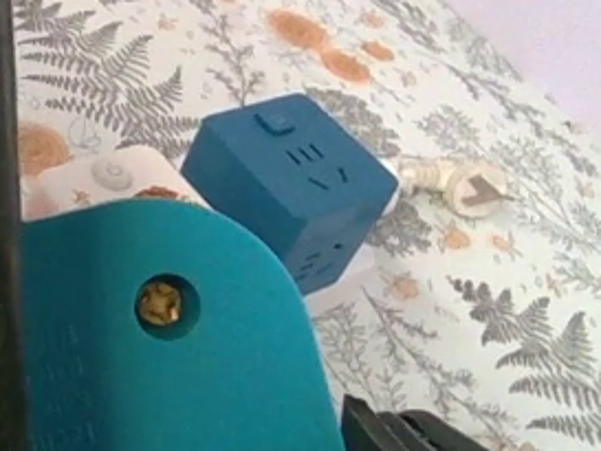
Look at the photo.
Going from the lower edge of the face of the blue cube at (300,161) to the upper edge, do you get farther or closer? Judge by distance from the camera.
farther
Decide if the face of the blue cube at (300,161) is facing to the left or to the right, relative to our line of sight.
right
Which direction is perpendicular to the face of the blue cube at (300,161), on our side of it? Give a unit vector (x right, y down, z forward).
[0.38, -0.66, -0.65]
